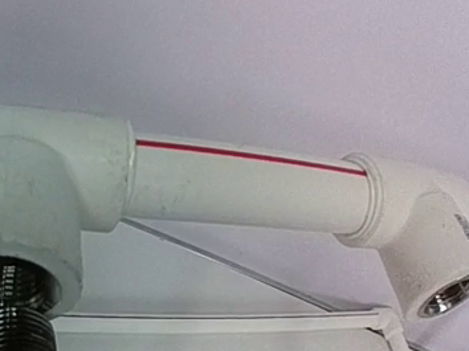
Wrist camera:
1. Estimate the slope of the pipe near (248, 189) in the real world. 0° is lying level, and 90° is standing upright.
1°
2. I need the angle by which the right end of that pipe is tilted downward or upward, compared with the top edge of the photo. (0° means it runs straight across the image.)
Downward by 7°
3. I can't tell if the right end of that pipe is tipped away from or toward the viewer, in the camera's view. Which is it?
Away from the viewer
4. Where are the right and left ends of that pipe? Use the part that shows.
(368, 206) and (127, 175)
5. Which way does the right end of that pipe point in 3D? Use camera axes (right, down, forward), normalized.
[0.86, 0.11, 0.49]
